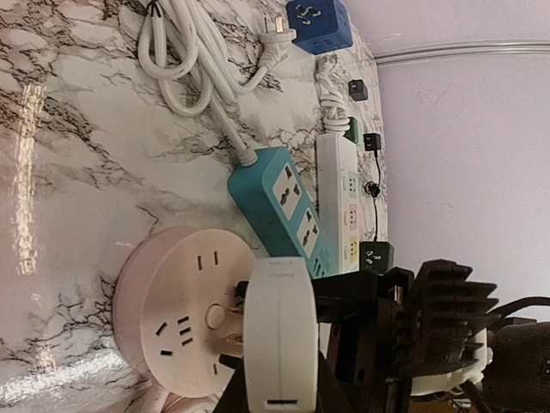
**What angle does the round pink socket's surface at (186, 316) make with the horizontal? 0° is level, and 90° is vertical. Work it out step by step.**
Normal (right, down, forward): x=0.84, y=-0.04, z=-0.54
Up: x=0.84, y=-0.03, z=-0.54
Result: 0 deg.

